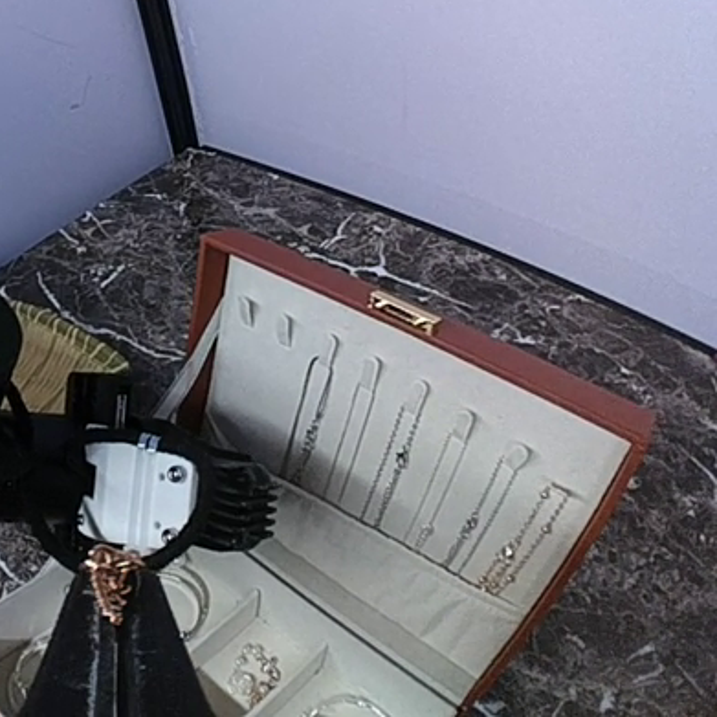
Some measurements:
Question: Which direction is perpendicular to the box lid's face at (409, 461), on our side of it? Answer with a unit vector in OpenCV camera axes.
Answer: (-0.52, 0.36, -0.78)

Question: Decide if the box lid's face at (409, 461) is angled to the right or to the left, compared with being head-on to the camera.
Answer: Left.

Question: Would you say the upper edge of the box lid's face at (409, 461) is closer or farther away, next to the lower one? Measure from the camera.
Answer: Closer.

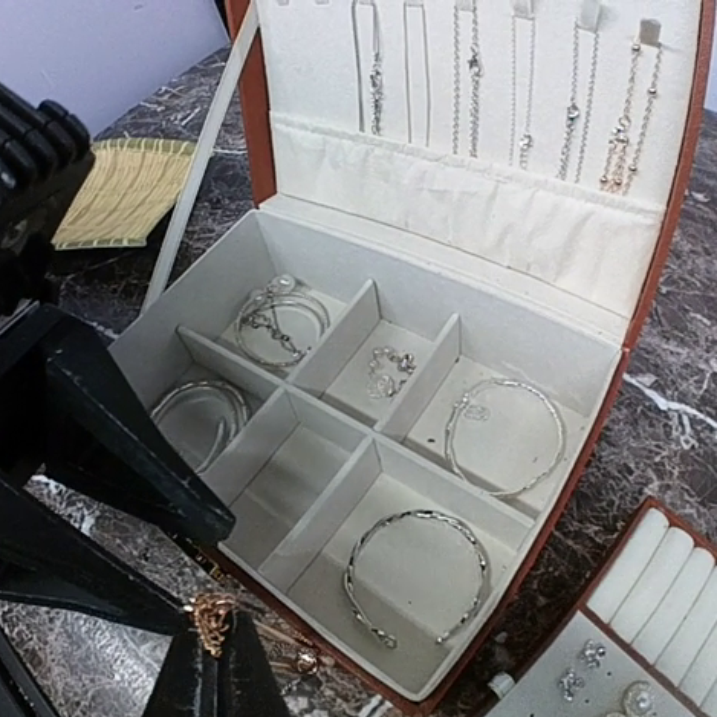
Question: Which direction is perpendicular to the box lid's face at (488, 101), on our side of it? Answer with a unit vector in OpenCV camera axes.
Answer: (-0.57, 0.50, -0.65)

